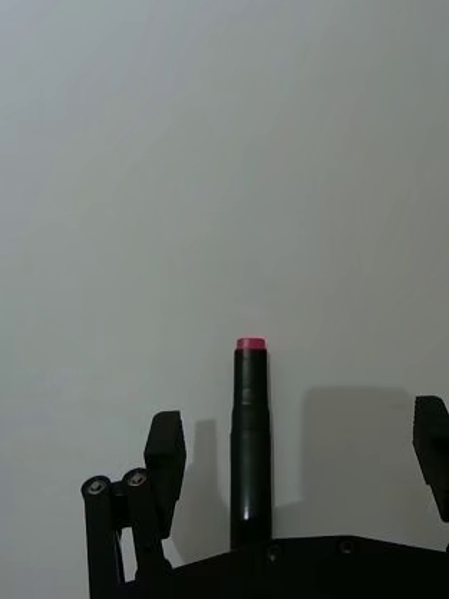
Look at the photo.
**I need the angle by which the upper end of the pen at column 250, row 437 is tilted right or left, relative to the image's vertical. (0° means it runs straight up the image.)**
Right by 1°.

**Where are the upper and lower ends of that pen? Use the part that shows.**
column 251, row 338 and column 249, row 546

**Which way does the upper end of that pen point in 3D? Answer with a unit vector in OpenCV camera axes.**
(0.03, -0.95, 0.31)

